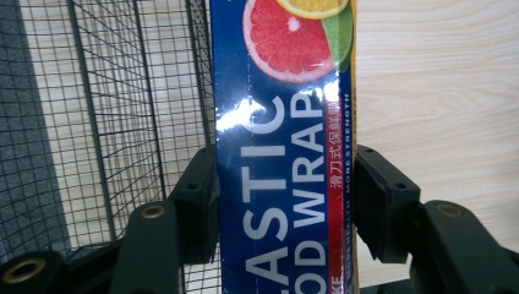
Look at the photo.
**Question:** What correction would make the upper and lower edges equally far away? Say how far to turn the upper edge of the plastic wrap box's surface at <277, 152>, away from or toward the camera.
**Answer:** Turn it 4° away from the camera

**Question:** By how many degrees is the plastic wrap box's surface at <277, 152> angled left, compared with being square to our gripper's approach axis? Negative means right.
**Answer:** 3

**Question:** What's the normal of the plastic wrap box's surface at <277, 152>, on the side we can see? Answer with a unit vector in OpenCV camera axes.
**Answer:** x=-0.05, y=0.05, z=-1.00

